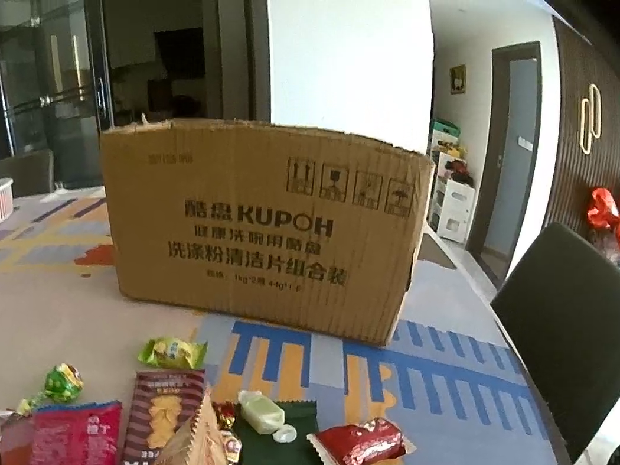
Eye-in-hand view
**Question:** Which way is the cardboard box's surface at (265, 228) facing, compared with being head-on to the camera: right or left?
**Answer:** Left

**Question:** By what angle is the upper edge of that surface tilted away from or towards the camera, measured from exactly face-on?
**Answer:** Towards by 19°

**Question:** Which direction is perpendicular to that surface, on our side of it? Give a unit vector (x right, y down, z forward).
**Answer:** [-0.08, 0.32, -0.94]

